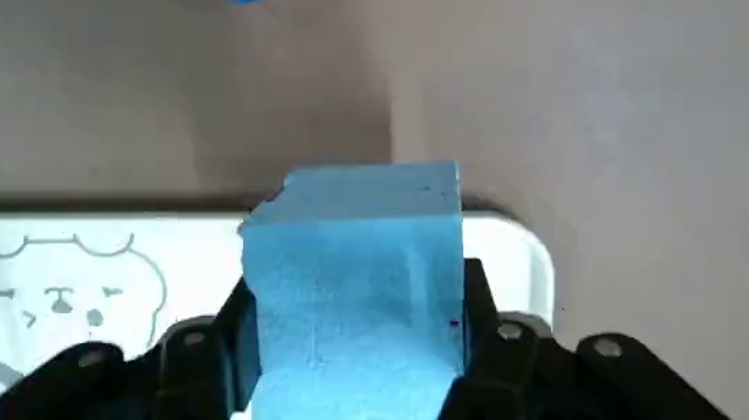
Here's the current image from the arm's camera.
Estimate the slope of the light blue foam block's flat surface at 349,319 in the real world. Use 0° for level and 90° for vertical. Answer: 9°
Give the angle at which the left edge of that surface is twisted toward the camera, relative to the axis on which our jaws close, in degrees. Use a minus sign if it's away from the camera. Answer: -4
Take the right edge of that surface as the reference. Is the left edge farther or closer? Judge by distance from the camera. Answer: farther
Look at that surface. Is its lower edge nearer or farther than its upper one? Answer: farther
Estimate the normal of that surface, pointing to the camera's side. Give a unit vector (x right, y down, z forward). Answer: (-0.12, 0.26, -0.96)
